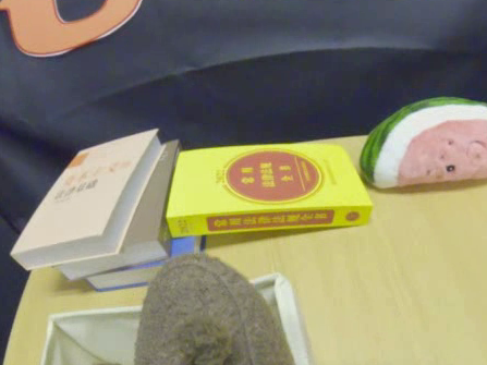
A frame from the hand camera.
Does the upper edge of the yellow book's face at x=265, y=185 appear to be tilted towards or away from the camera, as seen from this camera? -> Away.
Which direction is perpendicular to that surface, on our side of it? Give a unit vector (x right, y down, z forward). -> x=-0.04, y=-0.77, z=-0.64
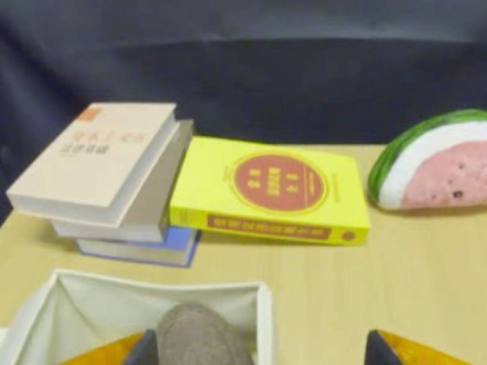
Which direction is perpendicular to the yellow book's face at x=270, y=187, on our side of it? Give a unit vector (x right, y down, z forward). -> x=0.09, y=-0.71, z=-0.70
